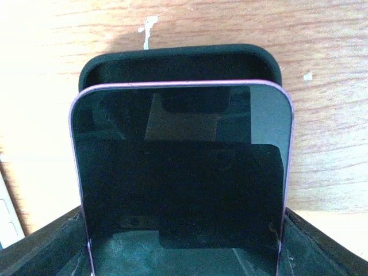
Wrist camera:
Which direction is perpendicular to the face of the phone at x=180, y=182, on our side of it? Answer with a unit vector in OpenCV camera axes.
[-0.04, 0.20, -0.98]
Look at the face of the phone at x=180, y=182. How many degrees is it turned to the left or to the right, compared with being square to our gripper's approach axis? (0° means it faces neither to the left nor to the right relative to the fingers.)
1° left.
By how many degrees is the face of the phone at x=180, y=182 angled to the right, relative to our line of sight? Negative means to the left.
-3
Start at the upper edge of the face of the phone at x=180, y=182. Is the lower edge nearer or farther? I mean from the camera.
Farther.
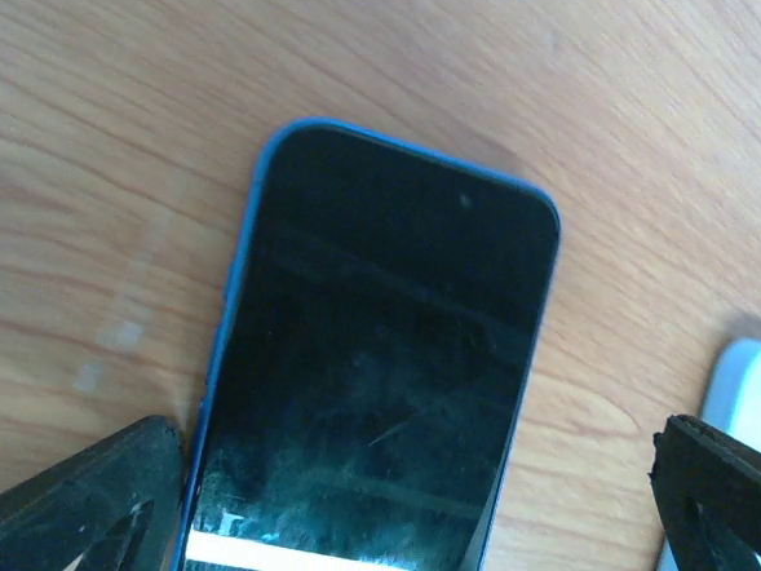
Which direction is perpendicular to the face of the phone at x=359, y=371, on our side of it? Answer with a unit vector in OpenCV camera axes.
[0.34, 0.14, -0.93]
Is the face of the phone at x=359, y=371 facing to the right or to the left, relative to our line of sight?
Right.
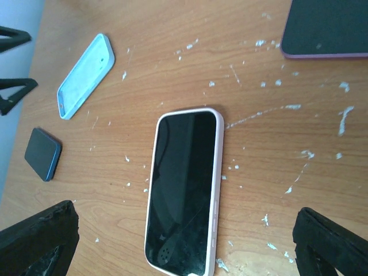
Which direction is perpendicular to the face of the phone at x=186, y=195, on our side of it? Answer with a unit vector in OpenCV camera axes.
[-0.60, -0.18, -0.78]
